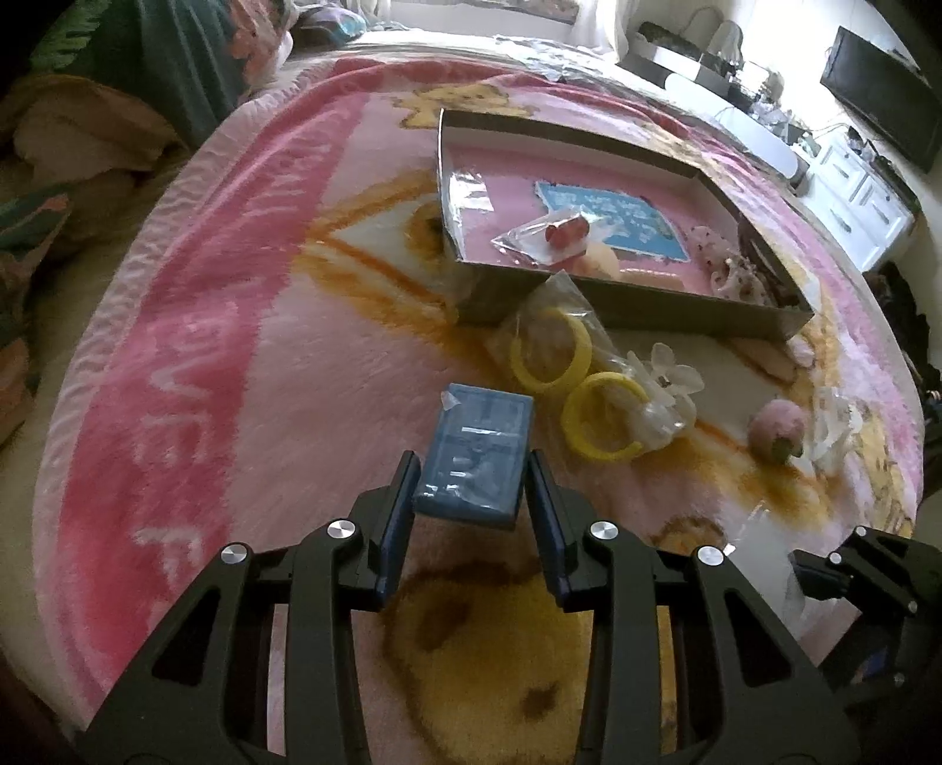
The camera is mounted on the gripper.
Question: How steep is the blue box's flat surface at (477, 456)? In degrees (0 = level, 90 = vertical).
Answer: 4°.

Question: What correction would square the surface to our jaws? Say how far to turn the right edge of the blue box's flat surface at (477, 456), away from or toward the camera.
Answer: Turn it toward the camera by 3°.

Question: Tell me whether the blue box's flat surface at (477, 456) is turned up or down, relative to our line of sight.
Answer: Up.

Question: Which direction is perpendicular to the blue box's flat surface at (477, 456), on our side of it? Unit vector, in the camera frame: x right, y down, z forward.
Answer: (0.07, -0.56, -0.83)

